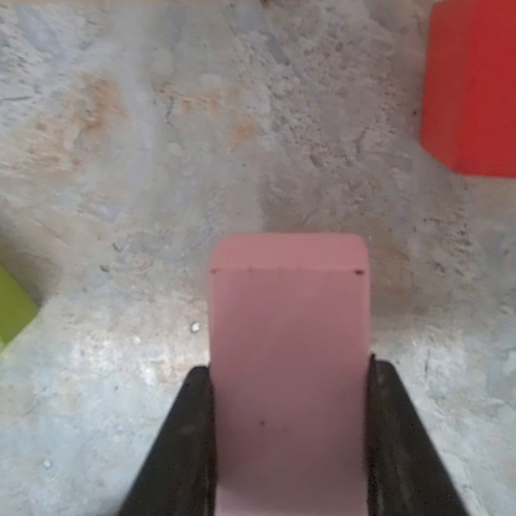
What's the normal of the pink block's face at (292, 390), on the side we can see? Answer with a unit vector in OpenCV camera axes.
(-0.09, 0.35, -0.93)
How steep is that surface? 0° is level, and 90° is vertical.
3°
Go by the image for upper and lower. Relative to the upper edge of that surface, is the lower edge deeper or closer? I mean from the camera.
deeper
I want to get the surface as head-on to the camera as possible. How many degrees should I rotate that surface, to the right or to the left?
turn it 2° right
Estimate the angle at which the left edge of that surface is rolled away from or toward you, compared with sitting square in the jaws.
2° away
